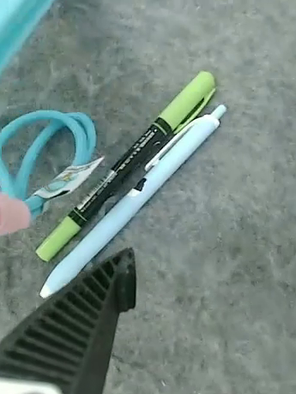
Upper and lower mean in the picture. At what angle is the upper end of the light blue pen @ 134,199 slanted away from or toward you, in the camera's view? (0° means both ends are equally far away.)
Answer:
5 deg away from me
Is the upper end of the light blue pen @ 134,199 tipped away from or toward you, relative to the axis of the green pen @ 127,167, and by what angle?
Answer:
0 deg
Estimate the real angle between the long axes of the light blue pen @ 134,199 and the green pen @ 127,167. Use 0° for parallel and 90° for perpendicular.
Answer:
1 deg
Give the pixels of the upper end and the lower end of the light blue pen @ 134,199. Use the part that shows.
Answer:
222,104 and 42,297
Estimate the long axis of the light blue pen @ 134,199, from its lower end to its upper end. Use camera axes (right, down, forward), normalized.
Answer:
[0.68, -0.73, 0.11]
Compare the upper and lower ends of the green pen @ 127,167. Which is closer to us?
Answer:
the lower end
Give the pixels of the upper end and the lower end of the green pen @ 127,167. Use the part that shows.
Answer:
214,77 and 39,256
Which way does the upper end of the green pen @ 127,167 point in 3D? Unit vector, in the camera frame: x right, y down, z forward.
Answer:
[0.68, -0.72, 0.12]
